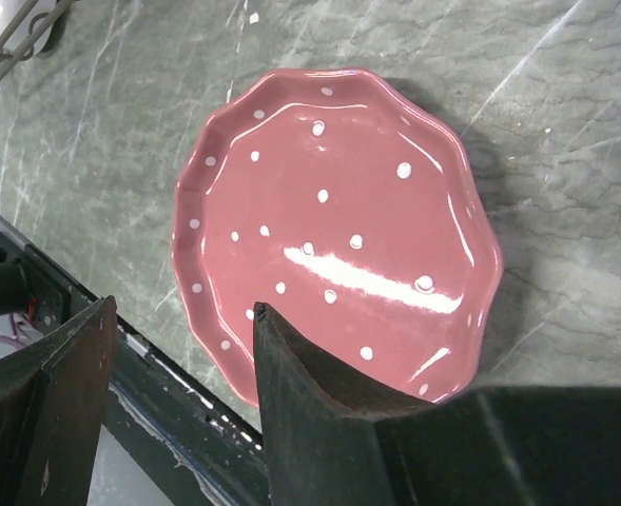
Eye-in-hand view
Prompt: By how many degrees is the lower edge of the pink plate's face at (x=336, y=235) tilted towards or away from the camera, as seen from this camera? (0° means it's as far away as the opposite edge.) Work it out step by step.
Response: Normal (right, down, forward): x=-0.55, y=0.14, z=-0.82
Result: 7° away.

